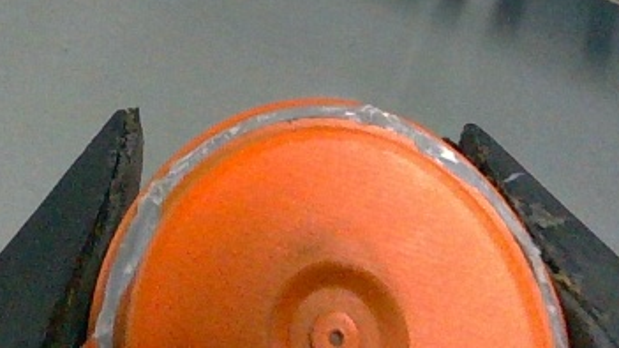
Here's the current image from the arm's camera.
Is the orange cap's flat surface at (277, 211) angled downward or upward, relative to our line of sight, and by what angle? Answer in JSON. {"direction": "up", "degrees": 12}
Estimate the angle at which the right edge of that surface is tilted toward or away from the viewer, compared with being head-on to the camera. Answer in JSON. {"direction": "away", "degrees": 4}
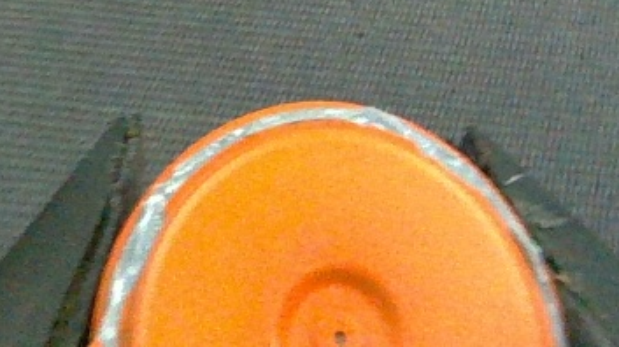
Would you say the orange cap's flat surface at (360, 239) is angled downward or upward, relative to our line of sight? Up
